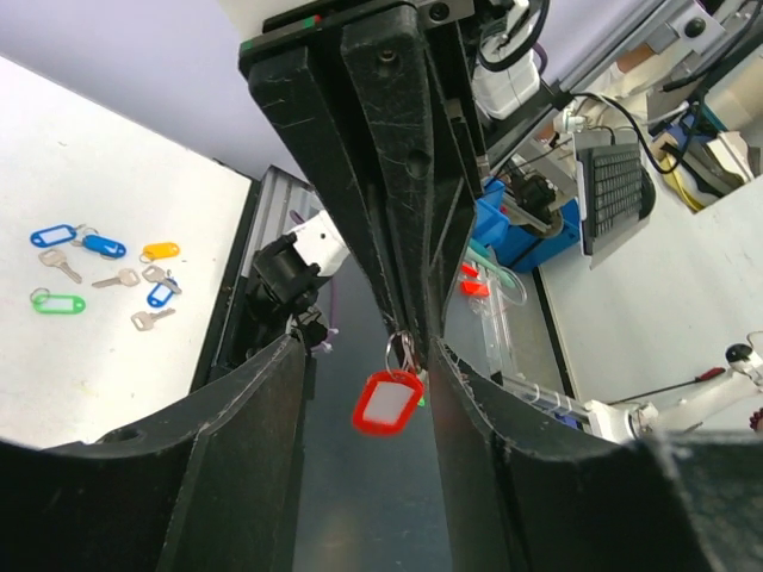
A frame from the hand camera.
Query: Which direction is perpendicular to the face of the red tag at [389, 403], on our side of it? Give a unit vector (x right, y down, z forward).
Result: (-0.21, 0.46, -0.86)
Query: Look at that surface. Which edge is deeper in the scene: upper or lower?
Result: Lower.
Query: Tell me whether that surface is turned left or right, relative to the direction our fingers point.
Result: Left.
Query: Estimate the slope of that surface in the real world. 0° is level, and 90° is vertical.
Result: 79 degrees.
